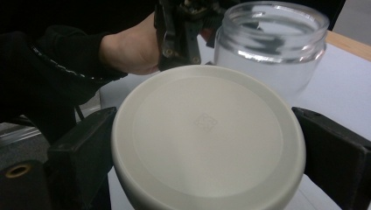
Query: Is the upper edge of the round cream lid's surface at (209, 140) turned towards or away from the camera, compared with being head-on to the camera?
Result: away from the camera
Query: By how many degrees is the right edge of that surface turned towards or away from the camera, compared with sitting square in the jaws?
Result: away from the camera by 1 degree
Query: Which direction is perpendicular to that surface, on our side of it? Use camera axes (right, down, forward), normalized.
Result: [0.02, -0.62, -0.78]
